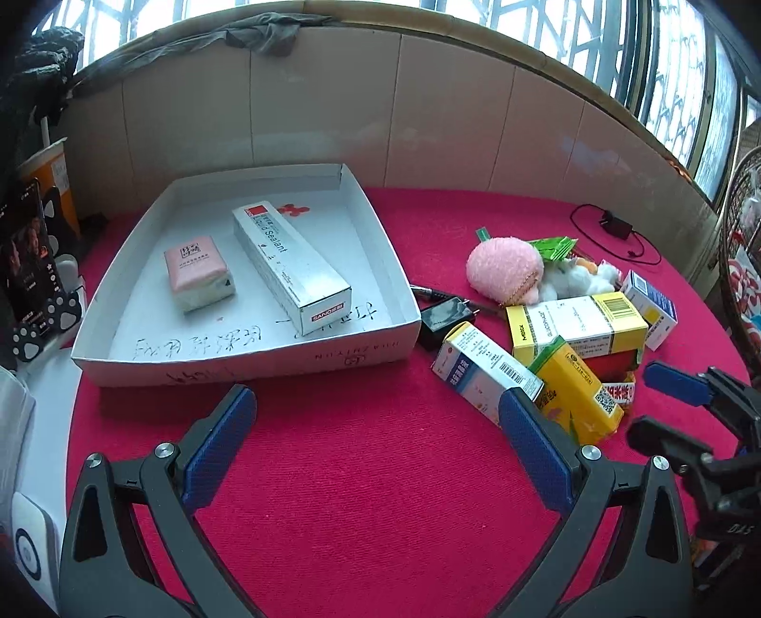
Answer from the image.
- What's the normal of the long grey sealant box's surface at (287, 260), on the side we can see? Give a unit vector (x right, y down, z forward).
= (0.14, -0.70, -0.70)
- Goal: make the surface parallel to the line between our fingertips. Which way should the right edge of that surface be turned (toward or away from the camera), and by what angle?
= turn it toward the camera by 7°
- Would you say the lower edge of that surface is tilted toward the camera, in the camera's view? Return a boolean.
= true
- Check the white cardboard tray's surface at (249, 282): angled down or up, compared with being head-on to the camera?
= up
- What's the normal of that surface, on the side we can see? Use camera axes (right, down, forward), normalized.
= (0.13, -0.70, -0.71)
